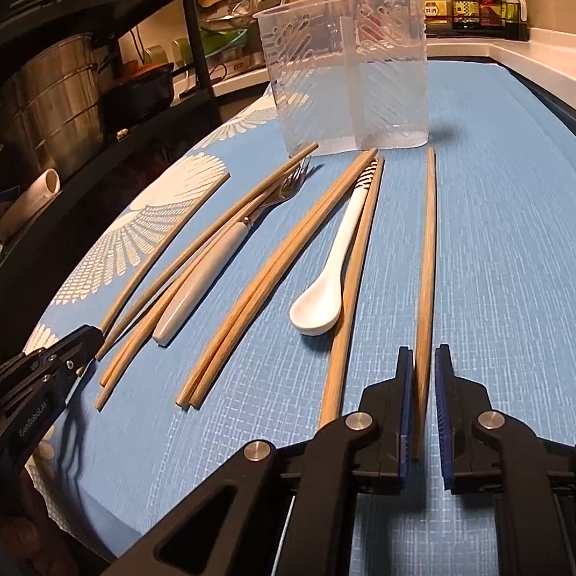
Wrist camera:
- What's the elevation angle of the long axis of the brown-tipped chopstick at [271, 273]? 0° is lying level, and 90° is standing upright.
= 1 deg
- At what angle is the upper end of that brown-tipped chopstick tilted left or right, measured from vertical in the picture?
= right by 36 deg
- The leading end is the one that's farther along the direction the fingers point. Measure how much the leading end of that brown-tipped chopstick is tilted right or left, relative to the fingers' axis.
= right by 16 deg
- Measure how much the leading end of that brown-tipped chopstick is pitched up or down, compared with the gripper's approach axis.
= up by 30 deg
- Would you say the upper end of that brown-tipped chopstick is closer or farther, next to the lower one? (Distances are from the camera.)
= farther
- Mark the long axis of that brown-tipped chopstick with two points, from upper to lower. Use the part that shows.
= [375, 148] and [184, 408]
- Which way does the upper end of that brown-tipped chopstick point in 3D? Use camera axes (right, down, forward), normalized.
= [0.49, -0.70, 0.51]
